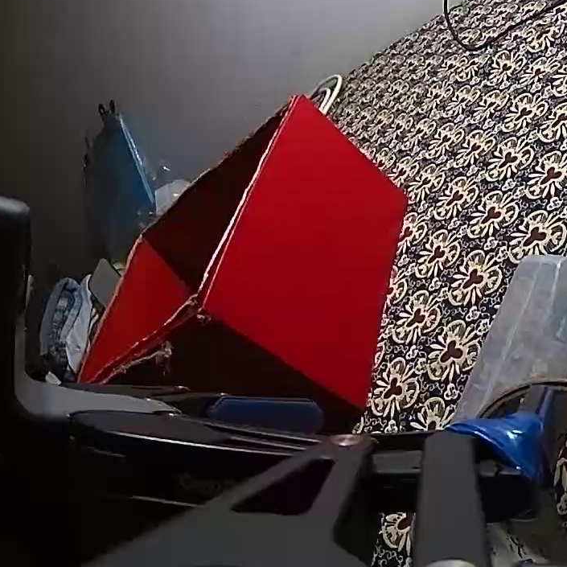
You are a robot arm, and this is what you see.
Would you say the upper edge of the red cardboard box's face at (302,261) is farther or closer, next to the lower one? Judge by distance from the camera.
Farther

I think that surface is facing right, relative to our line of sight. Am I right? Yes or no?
Yes

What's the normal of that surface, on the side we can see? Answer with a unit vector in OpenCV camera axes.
x=0.58, y=-0.30, z=-0.75

